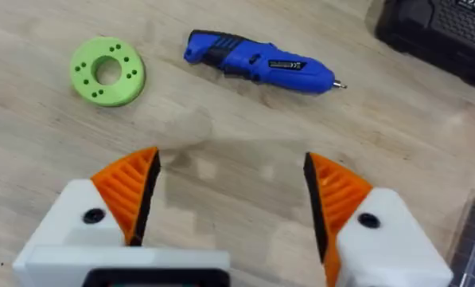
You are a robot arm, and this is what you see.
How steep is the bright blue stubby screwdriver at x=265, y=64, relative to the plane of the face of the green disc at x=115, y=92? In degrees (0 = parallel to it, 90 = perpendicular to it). 3°
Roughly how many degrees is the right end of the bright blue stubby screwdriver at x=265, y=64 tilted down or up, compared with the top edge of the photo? 17° down
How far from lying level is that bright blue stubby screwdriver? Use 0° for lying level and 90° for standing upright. 3°
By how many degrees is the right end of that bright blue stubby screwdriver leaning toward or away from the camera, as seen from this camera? 8° away
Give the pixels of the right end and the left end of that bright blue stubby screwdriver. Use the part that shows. x=345, y=88 and x=187, y=40
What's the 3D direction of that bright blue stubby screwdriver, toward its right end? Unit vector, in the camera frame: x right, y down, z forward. x=0.96, y=0.27, z=0.12
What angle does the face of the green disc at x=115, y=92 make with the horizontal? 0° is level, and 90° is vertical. 1°
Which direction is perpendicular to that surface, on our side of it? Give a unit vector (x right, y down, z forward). x=0.18, y=-0.04, z=-0.98
